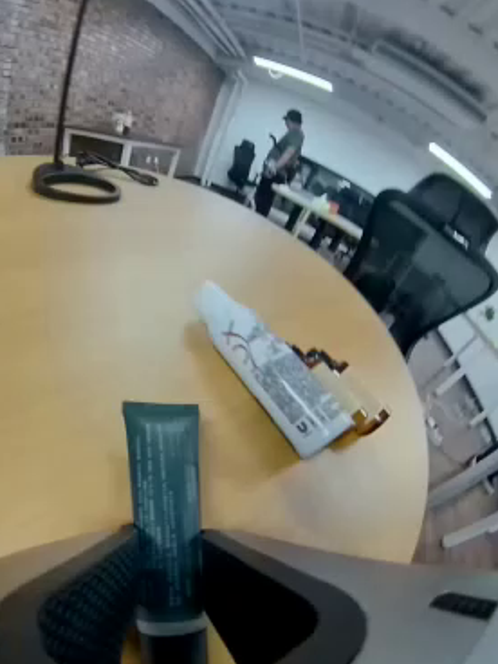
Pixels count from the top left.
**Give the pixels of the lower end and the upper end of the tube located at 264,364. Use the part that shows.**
330,443 and 197,291

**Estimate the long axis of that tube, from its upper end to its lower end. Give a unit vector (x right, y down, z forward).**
(0.62, 0.66, -0.42)

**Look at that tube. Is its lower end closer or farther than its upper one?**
Closer.

